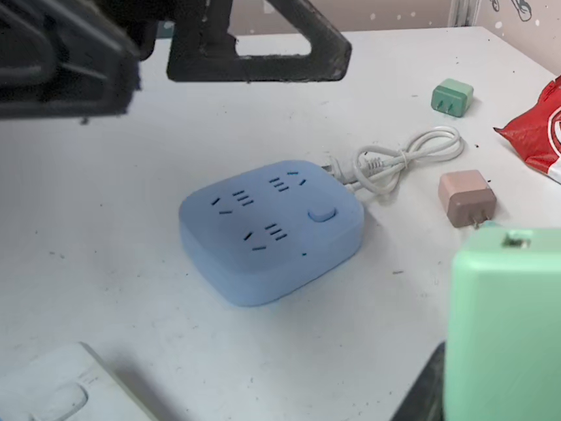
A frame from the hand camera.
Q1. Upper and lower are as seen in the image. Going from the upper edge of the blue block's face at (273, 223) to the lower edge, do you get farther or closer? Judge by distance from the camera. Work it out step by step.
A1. Normal (right, down, forward): [-0.05, -0.75, -0.66]
Result: closer

